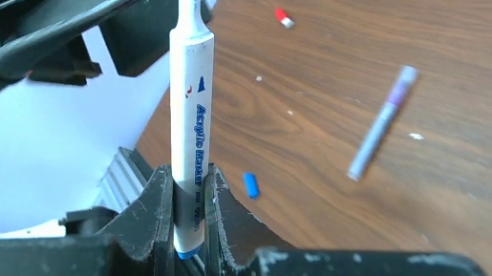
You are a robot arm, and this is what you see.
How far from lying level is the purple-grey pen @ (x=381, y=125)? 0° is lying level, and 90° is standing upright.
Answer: 0 degrees.
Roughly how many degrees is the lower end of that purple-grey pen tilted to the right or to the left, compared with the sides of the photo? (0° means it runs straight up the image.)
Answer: To the left by 29 degrees.
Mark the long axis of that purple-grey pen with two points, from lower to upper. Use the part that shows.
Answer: (x=351, y=179) and (x=412, y=67)
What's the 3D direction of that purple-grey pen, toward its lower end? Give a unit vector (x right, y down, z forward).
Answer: (-0.47, 0.88, 0.03)
